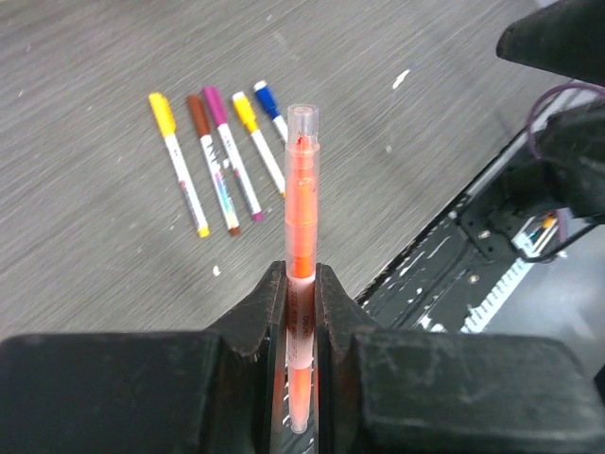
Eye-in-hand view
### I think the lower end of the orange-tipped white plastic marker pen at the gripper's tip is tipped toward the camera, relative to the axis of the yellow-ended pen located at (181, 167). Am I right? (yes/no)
No.

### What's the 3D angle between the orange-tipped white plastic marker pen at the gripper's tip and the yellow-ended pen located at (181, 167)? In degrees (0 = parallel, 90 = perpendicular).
38°.

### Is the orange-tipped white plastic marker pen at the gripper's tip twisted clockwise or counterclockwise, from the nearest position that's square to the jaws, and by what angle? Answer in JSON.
{"direction": "none", "degrees": 0}

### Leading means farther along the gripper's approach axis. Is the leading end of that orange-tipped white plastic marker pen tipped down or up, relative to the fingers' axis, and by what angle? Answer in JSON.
{"direction": "up", "degrees": 71}

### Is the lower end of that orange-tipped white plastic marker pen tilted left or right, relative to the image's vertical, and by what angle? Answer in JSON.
{"direction": "left", "degrees": 1}

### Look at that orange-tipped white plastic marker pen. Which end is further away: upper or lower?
Lower.

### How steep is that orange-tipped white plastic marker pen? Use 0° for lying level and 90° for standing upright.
37°.

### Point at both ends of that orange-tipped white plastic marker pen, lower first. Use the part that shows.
(298, 432) and (301, 105)

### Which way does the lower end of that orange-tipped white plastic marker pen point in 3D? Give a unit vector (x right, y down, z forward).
(-0.01, 0.85, 0.52)

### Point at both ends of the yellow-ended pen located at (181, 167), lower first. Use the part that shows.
(205, 236) and (155, 92)

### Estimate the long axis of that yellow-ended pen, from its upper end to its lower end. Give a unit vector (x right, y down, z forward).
(0.34, 0.94, -0.02)

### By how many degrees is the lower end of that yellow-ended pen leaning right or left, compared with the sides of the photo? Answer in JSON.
{"direction": "right", "degrees": 19}

